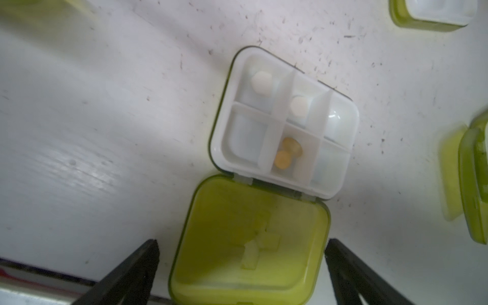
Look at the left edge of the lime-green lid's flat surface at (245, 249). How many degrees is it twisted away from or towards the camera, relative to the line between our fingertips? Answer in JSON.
{"direction": "towards", "degrees": 18}
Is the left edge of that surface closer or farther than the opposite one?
Closer
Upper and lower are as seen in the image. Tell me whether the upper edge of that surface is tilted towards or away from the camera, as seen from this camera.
Towards
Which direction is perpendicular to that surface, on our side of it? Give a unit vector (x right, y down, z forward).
[0.32, 0.07, -0.94]
